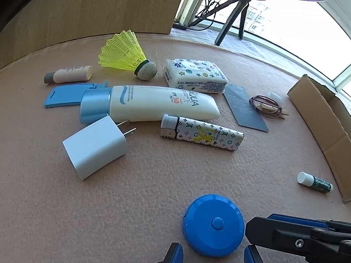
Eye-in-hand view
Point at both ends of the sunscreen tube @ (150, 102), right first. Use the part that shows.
(220, 110) and (80, 105)
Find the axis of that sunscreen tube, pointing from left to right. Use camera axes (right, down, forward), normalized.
[0.95, 0.05, 0.30]
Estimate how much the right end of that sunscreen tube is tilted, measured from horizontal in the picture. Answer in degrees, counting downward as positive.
2
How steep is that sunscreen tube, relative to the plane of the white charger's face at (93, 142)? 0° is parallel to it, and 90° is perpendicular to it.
3°
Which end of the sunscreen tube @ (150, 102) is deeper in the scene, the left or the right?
right
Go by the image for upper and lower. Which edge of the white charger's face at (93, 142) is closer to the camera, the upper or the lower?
lower
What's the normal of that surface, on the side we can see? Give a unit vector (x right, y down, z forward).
[0.21, -0.65, -0.73]
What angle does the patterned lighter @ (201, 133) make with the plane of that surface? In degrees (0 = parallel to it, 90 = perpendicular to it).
0°
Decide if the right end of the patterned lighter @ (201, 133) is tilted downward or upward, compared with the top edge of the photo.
down
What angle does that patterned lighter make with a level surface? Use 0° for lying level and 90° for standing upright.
0°
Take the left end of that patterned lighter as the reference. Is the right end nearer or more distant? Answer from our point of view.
more distant
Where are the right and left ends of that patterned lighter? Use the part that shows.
(242, 144) and (160, 125)
